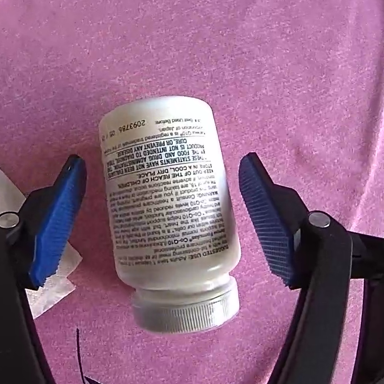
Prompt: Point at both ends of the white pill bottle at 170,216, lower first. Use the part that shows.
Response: 184,333 and 156,97

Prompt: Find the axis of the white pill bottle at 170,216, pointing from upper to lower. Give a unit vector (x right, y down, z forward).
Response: (0.13, 0.99, -0.03)

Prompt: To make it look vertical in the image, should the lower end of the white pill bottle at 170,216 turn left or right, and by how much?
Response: turn it left by 7 deg

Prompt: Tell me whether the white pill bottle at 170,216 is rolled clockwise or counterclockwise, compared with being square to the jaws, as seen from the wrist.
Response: counterclockwise

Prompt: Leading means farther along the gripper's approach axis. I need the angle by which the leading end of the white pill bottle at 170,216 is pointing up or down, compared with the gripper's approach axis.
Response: up by 53 deg

